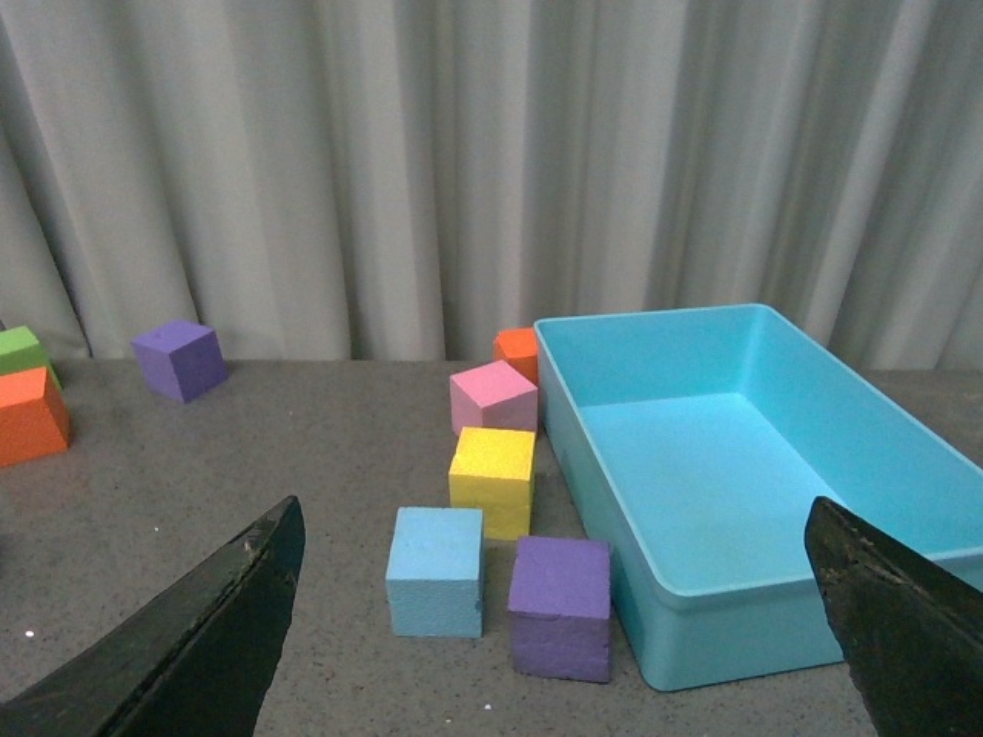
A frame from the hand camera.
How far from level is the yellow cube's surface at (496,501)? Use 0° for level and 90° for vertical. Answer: 87°.
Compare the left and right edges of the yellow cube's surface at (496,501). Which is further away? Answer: Left.
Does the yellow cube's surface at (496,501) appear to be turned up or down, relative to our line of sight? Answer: Down.
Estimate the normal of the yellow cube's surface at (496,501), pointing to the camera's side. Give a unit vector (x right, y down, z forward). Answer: (-0.15, 0.54, -0.83)
